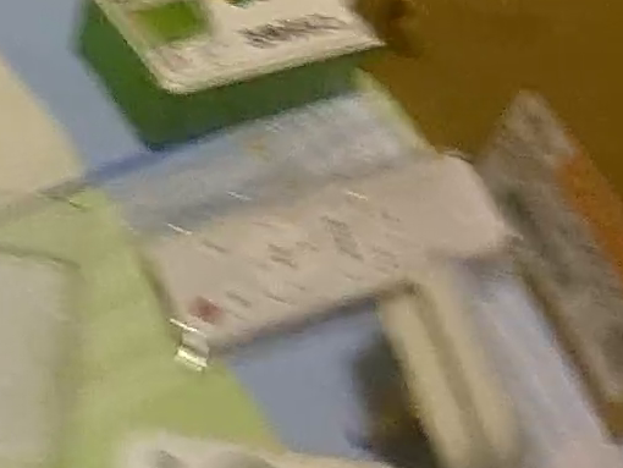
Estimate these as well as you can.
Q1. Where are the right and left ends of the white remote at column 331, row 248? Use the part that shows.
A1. column 497, row 186 and column 160, row 307

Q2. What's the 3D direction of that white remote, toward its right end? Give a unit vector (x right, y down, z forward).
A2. [0.80, -0.26, 0.54]

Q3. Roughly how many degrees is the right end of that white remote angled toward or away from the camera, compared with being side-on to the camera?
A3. away by 35°

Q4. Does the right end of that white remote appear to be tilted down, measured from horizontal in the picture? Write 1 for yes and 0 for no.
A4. 0

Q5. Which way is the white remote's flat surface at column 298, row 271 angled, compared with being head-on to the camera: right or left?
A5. right

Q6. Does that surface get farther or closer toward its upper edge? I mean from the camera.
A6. farther

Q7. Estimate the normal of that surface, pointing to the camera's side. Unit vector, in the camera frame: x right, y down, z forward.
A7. [0.36, -0.52, -0.77]

